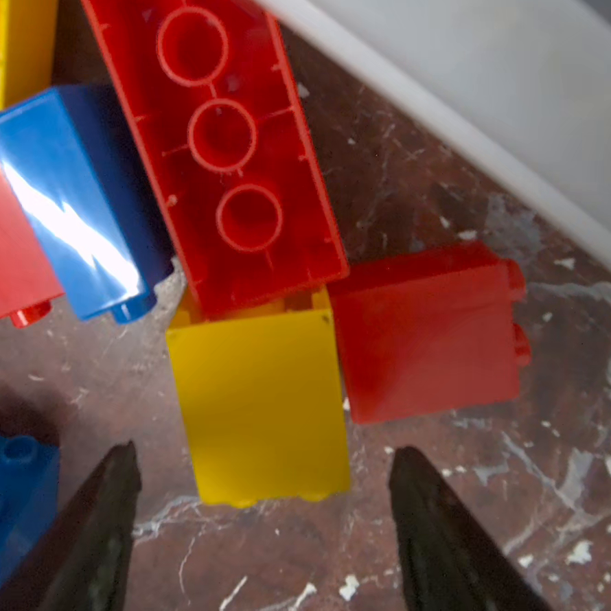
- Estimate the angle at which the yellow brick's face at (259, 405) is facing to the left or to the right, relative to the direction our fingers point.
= 4° left
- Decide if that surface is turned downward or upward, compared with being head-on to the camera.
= Down
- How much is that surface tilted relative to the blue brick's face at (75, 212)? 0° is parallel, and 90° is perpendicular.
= 0°
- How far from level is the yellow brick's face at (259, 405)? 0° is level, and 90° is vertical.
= 0°
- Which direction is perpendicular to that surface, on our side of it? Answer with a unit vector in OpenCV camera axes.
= x=0.04, y=0.44, z=-0.89
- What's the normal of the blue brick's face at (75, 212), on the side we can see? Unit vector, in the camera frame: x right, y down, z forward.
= x=0.04, y=0.45, z=-0.89
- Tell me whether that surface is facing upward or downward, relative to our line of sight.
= Down
